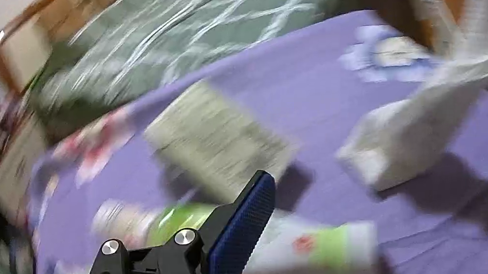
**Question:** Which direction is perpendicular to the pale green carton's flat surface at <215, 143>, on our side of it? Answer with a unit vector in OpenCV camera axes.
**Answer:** [0.02, -0.52, -0.85]

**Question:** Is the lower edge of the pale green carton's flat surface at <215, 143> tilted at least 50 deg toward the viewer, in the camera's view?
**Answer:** No

